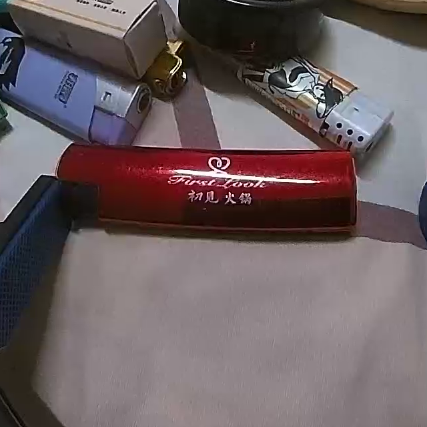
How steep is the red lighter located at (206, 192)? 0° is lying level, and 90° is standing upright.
1 degree
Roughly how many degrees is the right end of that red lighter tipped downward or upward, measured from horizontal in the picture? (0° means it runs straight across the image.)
2 degrees down
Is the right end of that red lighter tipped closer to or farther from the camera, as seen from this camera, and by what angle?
11 degrees closer
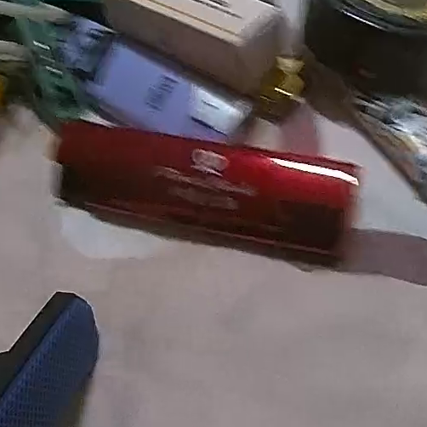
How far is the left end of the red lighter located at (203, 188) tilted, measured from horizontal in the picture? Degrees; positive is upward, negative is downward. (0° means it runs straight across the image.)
12
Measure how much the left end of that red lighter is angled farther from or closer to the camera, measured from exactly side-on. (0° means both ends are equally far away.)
21 degrees farther
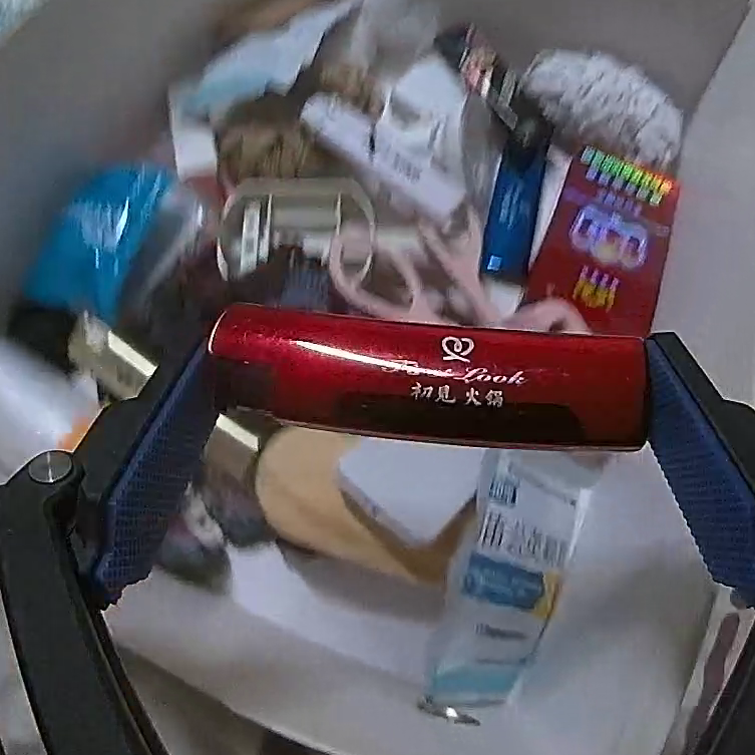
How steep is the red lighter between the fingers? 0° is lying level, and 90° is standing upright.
4 degrees
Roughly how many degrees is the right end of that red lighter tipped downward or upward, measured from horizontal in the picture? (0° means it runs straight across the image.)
6 degrees down
